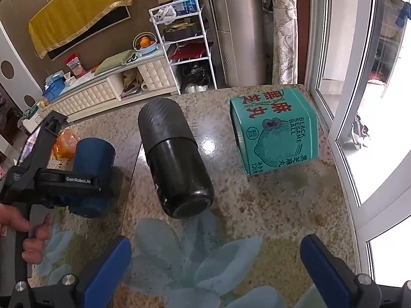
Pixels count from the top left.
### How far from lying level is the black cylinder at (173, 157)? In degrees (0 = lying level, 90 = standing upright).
7°

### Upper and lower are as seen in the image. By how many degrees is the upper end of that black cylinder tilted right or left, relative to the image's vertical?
left by 19°

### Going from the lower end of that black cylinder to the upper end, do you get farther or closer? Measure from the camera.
farther

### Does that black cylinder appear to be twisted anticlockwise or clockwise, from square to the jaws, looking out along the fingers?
anticlockwise

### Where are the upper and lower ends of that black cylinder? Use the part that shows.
(155, 99) and (194, 215)

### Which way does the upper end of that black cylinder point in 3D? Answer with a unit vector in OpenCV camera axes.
x=-0.35, y=-0.78, z=0.52

